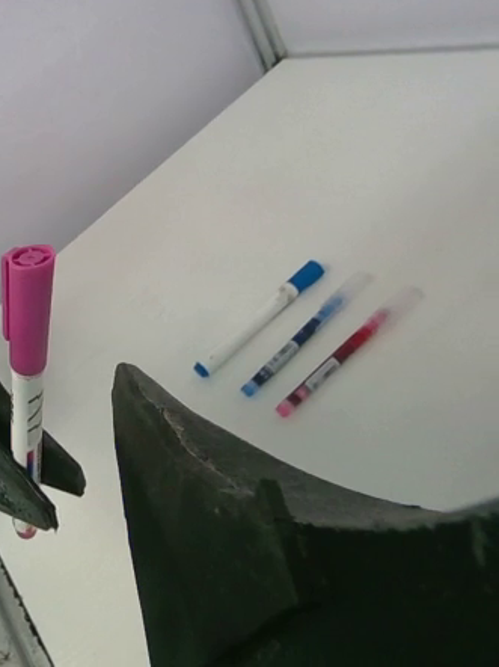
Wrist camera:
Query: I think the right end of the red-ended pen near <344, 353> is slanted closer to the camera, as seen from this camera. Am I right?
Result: no
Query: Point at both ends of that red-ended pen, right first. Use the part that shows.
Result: <414, 286> and <279, 414>
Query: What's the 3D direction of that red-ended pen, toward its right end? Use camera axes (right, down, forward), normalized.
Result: [0.67, -0.65, 0.37]
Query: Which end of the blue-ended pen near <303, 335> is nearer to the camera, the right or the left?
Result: the left end
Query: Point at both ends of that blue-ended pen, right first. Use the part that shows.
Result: <366, 273> and <244, 393>
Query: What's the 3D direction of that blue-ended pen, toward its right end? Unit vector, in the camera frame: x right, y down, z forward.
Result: [0.65, -0.66, 0.39]
